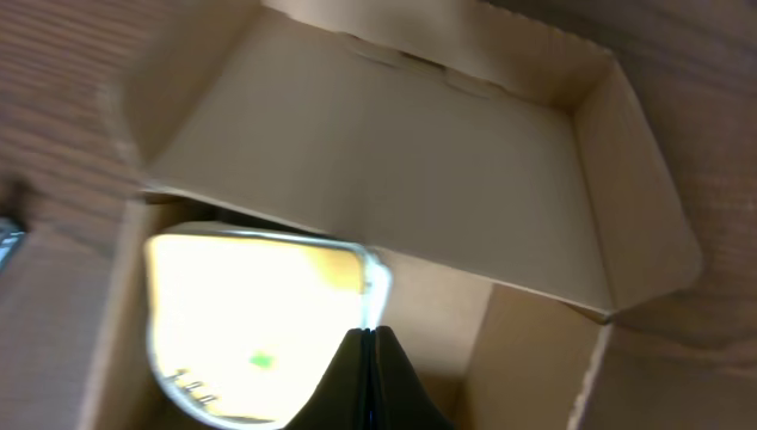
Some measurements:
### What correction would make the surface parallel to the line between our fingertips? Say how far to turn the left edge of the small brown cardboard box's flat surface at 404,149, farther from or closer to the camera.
Turn it farther from the camera by 15 degrees

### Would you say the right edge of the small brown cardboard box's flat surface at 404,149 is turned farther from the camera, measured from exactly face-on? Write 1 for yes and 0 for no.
1

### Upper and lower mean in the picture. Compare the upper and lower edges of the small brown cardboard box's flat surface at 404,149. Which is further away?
Upper

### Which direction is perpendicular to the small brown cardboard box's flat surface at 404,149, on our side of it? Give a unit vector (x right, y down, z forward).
(0.27, -0.53, -0.80)

